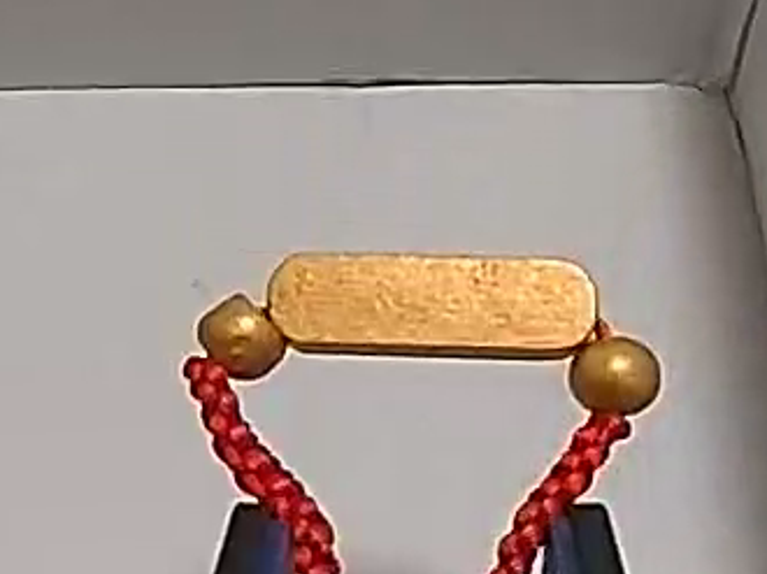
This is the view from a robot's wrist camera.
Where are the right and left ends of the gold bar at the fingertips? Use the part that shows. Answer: x=598, y=311 and x=265, y=301
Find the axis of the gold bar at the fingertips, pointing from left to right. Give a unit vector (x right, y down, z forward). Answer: (1.00, 0.03, 0.00)
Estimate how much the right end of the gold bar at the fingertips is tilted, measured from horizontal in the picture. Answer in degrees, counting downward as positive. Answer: 2
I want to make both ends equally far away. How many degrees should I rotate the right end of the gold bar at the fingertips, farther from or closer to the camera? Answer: turn it closer to the camera by 2°
